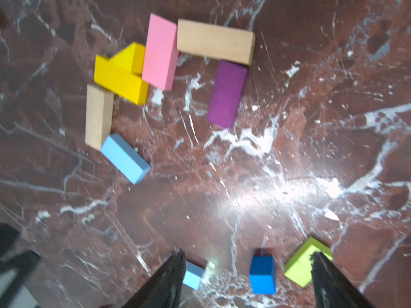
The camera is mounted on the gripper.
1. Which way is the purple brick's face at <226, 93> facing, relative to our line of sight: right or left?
Left
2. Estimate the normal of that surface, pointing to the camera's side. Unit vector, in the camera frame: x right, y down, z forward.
(-0.41, 0.29, -0.87)
